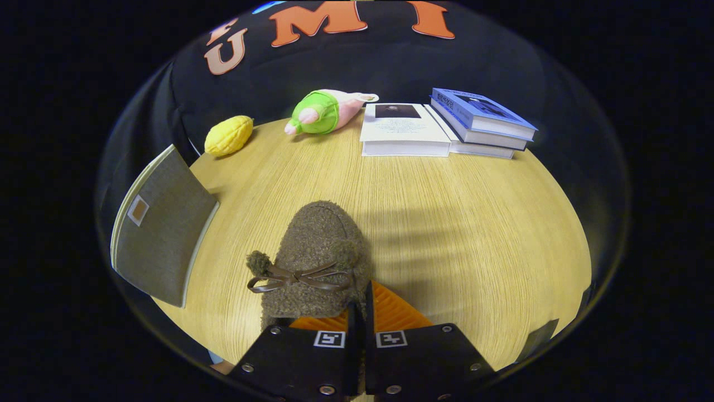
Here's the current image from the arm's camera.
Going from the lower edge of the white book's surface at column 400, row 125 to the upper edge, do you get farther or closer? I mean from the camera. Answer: Farther.
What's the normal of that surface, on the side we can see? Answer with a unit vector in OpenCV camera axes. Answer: [-0.12, -0.62, -0.78]
